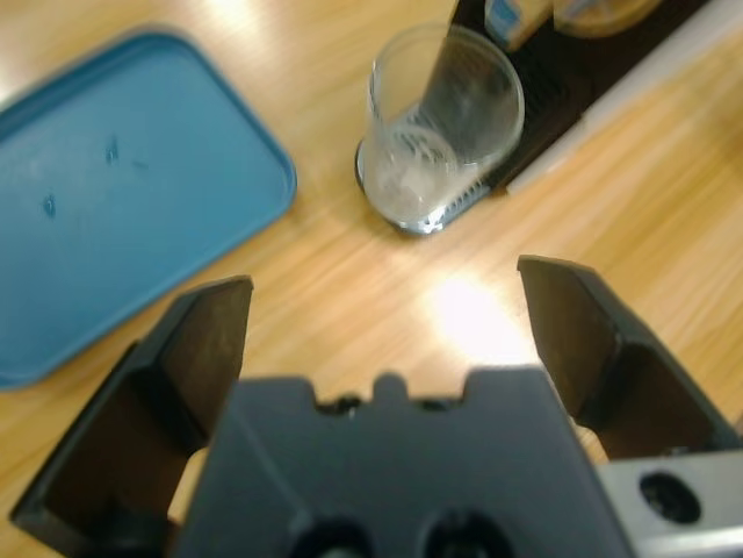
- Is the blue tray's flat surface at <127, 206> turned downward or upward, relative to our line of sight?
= up
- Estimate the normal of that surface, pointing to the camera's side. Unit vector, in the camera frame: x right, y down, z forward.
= [0.13, -0.18, -0.97]
